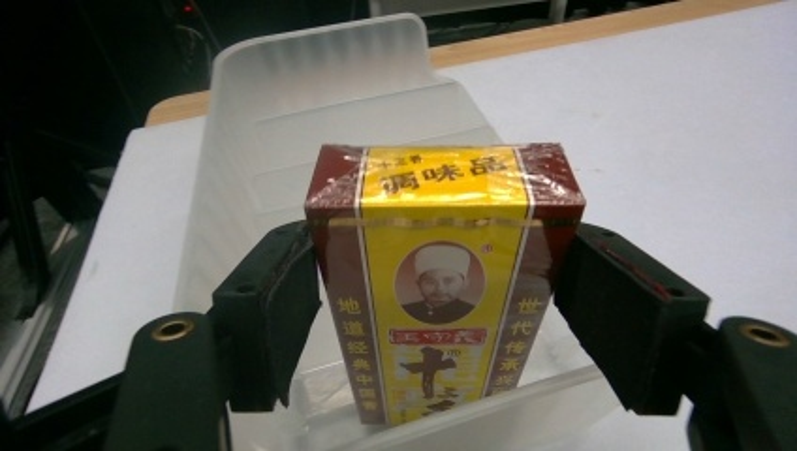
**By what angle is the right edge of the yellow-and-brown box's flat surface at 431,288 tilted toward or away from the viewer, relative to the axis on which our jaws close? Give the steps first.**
Normal (right, down, forward): x=-0.01, y=0.59, z=-0.80
Line between the fingertips: x=1.00, y=0.00, z=0.00
Result: 0 degrees

